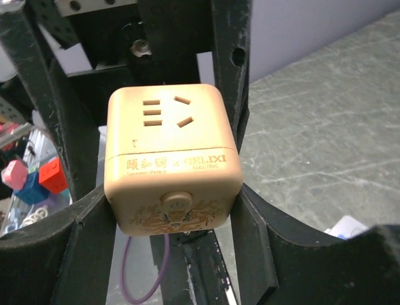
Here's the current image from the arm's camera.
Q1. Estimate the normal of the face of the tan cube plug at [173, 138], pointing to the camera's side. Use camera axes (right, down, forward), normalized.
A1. x=0.09, y=-0.56, z=-0.82

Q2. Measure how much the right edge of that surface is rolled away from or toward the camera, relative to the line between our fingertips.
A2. 4 deg away from the camera.

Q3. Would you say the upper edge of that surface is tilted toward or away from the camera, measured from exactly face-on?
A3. Away from the camera.

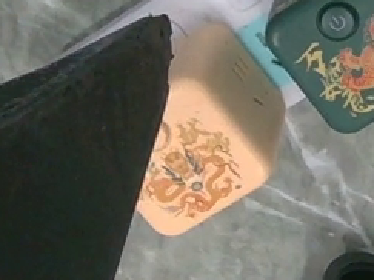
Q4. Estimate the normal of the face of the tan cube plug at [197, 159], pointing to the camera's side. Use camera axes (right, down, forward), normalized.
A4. x=-0.21, y=0.51, z=-0.83

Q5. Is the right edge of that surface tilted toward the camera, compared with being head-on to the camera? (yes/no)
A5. Yes.

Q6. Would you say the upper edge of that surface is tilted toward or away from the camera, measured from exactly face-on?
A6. Toward the camera.

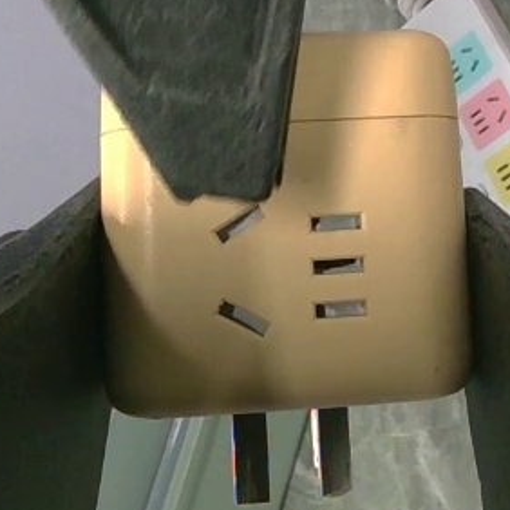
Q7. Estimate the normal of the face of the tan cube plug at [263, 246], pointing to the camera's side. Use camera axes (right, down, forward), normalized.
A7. x=-0.01, y=0.12, z=-0.99

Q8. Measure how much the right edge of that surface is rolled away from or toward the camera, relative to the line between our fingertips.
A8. 5 deg away from the camera.

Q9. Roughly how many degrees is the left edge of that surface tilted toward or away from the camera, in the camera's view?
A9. 0 deg.

